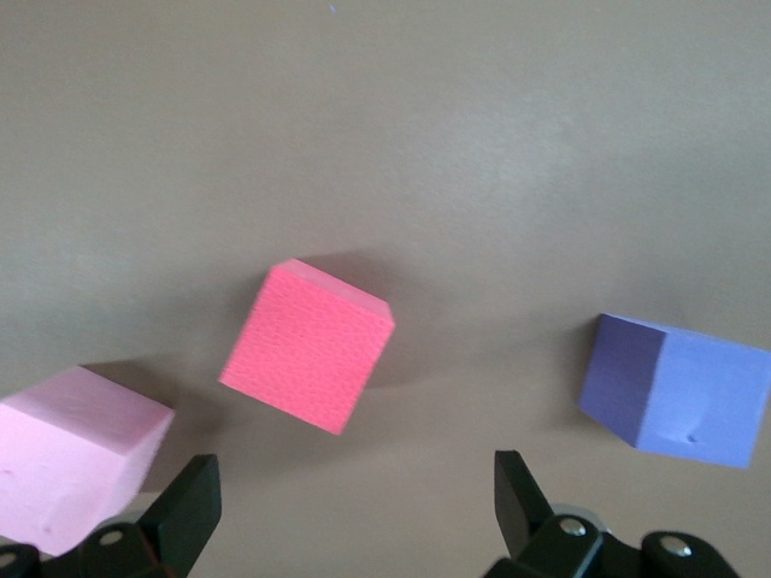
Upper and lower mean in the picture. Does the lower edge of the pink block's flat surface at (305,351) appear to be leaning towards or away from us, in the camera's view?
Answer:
Away from us.
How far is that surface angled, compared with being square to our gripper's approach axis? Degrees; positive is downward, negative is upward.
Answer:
0
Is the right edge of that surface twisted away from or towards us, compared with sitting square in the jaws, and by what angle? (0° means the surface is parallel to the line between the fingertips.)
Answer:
Away from us by 2°.
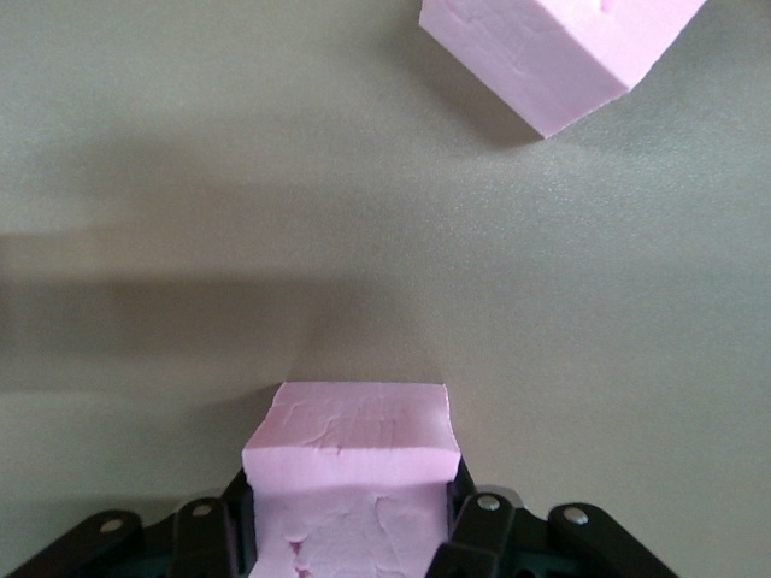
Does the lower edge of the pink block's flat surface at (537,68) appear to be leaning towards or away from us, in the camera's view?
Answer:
Away from us.
